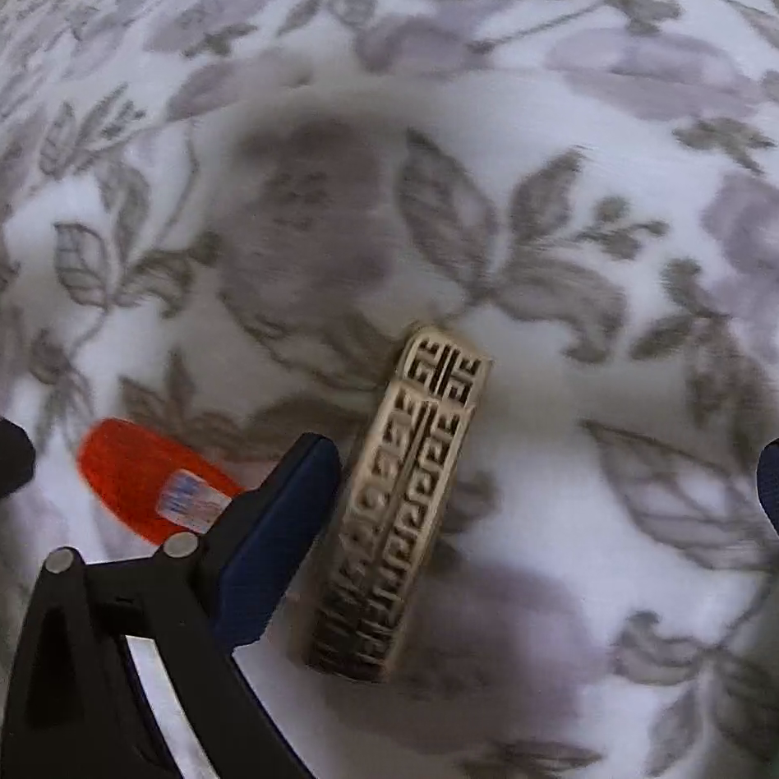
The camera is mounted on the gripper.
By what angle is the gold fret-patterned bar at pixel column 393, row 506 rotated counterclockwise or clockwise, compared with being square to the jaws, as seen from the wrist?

CW by 21 degrees.

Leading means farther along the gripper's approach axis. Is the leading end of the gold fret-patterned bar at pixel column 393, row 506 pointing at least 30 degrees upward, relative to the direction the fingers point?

Yes.

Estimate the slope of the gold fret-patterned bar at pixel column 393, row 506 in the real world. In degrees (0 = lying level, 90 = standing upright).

1 degree.

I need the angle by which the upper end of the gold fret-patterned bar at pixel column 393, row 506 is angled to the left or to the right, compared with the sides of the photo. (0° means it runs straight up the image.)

Right by 18 degrees.

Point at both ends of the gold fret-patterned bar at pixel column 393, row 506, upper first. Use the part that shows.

column 454, row 334 and column 340, row 677

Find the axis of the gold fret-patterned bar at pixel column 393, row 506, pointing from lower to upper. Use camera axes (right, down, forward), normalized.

(0.36, -0.93, 0.11)

